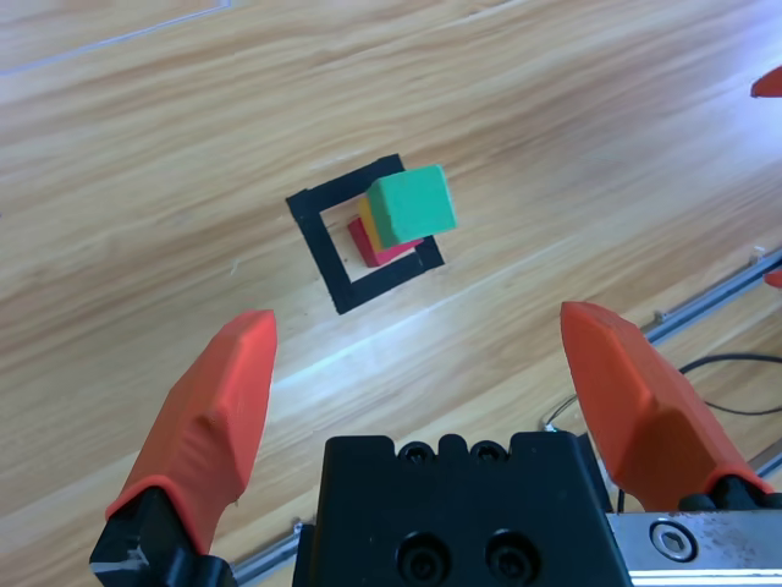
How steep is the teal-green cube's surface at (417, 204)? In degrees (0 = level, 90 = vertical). 8 degrees
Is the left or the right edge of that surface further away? the right edge
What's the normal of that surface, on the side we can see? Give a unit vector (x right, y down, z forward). x=0.27, y=0.13, z=-0.95
